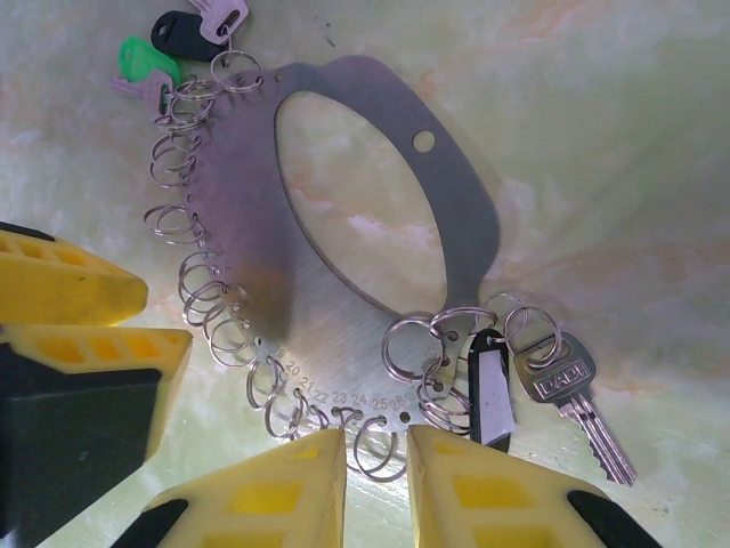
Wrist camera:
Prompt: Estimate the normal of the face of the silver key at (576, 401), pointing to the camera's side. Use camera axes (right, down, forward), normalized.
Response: [-0.36, -0.02, -0.93]

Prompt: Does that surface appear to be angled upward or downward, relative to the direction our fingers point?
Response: Upward.

